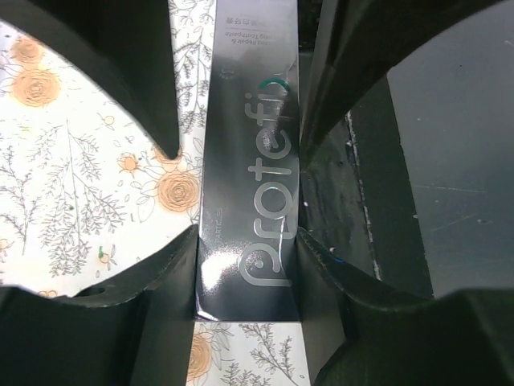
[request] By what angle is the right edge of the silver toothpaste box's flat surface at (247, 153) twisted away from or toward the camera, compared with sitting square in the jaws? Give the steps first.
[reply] Normal (right, down, forward): x=0.09, y=-0.29, z=-0.95
Line between the fingertips: x=1.00, y=0.00, z=0.02
Result: Away from the camera by 4°
